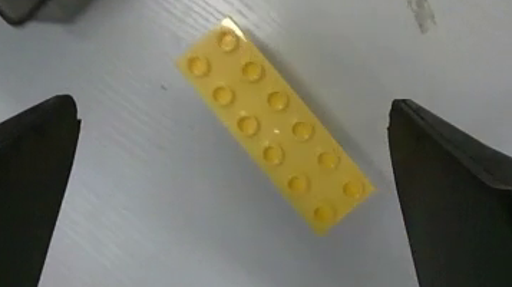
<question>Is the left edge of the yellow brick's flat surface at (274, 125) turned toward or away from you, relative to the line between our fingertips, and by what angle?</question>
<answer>Away by 3°</answer>
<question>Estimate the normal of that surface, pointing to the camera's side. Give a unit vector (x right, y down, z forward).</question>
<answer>(-0.05, 0.17, -0.98)</answer>
